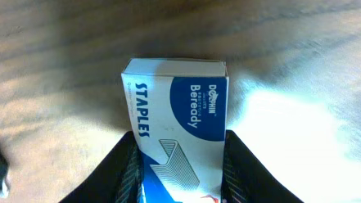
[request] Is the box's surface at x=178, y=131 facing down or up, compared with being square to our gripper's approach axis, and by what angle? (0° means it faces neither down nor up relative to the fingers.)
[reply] Up by 4°
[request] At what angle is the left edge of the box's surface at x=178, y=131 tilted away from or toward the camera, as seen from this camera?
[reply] Away from the camera by 3°
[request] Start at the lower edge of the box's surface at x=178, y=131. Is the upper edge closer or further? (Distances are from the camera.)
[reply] Closer
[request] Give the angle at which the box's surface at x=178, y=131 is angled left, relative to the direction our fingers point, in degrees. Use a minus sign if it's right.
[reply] 3
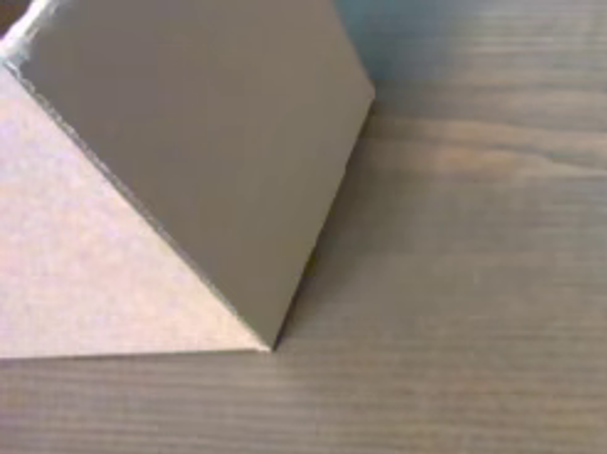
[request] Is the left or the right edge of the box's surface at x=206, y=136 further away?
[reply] The right edge
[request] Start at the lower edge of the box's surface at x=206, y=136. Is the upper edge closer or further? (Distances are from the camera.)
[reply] Further
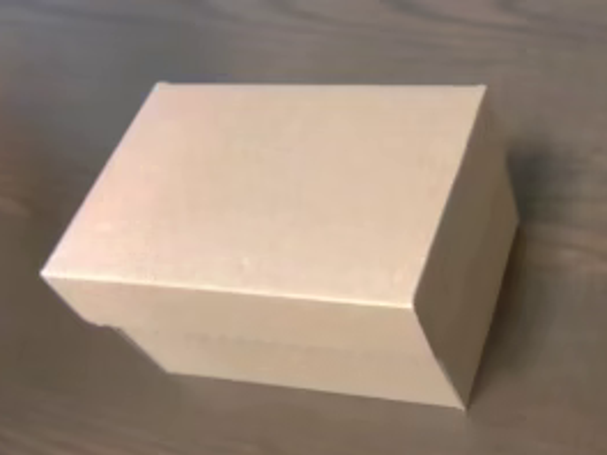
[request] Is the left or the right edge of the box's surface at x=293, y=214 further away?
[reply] The left edge
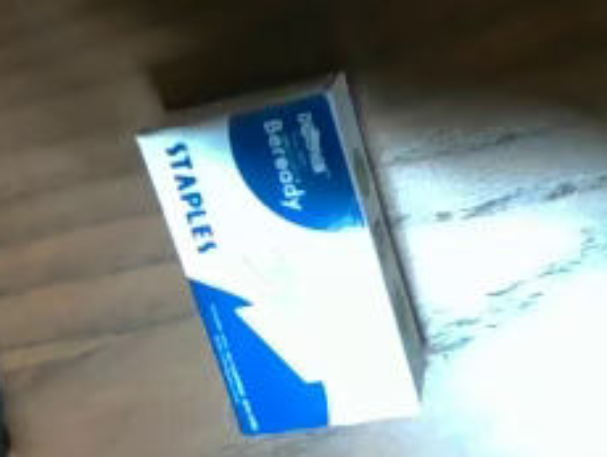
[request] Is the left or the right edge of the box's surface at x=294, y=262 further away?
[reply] The left edge
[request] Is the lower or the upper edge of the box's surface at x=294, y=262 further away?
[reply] The lower edge
